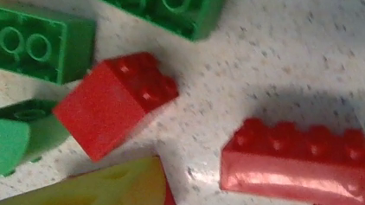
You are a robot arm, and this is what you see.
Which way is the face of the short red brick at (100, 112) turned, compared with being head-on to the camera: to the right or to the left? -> to the left
